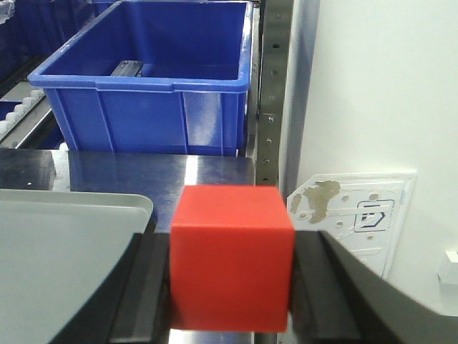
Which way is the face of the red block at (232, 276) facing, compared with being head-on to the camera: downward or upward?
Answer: Down
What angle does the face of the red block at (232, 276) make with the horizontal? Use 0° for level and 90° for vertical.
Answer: 74 deg
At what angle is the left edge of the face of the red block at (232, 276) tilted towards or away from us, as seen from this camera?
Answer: 6 deg towards
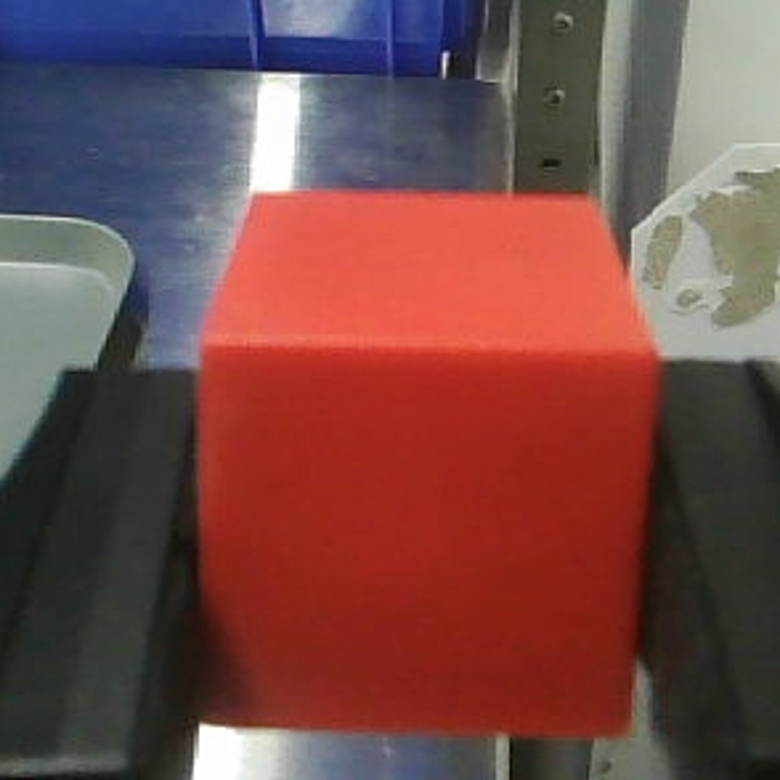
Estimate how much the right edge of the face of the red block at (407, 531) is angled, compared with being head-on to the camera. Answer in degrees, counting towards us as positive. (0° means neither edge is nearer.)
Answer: -6
